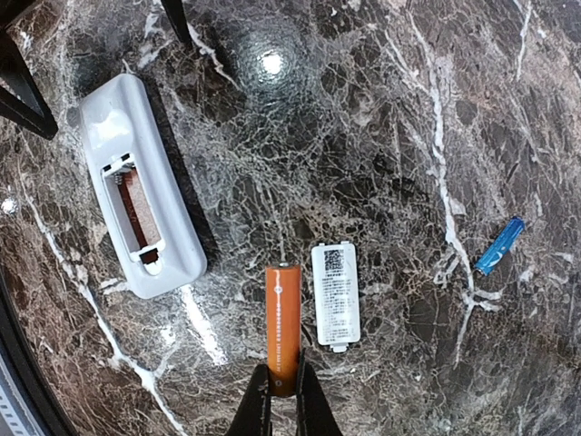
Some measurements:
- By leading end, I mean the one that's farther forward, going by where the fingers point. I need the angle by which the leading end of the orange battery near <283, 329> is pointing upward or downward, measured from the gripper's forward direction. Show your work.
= Ends: upper <284, 262>; lower <282, 396>
Axis, lower to upper (right, down, forward): (0.01, -1.00, 0.01)
Fingers: (-0.02, -0.43, 0.90)
Result: 64 degrees up.
